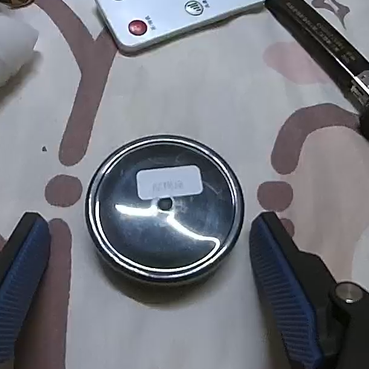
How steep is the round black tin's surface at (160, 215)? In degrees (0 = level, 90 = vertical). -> 3°
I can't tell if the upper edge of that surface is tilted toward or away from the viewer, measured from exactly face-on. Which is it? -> Away from the viewer
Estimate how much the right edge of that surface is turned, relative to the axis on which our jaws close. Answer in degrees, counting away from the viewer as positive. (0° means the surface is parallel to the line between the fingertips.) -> -1
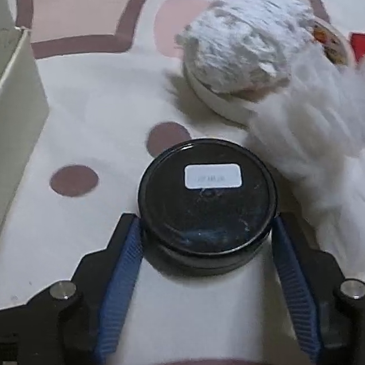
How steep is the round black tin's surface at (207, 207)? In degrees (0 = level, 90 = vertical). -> 6°
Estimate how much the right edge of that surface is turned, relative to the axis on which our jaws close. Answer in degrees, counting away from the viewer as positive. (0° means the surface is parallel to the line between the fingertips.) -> -2
